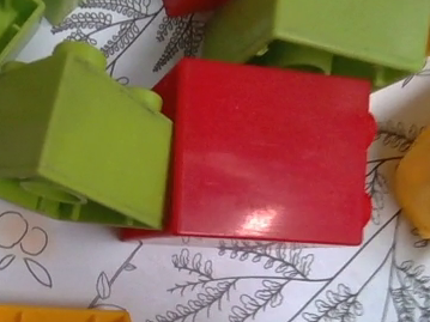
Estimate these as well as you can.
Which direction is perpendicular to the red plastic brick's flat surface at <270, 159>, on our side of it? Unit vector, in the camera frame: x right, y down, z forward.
[0.46, -0.19, -0.87]
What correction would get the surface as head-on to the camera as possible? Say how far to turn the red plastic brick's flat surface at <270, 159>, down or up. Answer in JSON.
{"turn": "down", "degrees": 12}
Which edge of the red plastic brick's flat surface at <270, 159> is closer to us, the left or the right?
left
